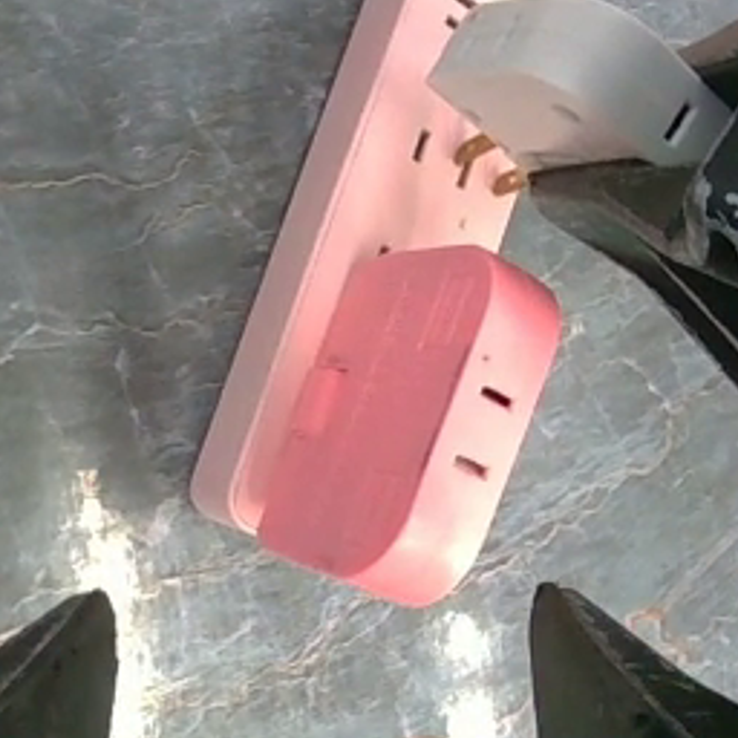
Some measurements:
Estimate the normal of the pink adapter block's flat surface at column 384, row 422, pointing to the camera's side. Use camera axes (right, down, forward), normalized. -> x=-0.79, y=-0.38, z=-0.48
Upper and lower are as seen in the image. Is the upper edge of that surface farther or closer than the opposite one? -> farther
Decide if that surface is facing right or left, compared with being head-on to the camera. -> left
